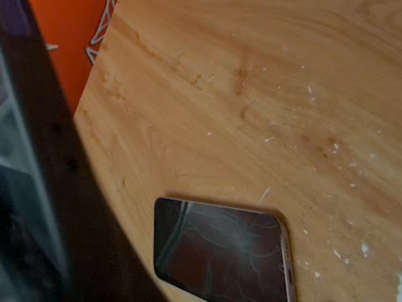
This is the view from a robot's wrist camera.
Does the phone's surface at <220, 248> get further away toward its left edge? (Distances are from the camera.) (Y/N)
Y
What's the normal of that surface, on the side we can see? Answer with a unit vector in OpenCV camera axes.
[-0.73, -0.17, -0.67]
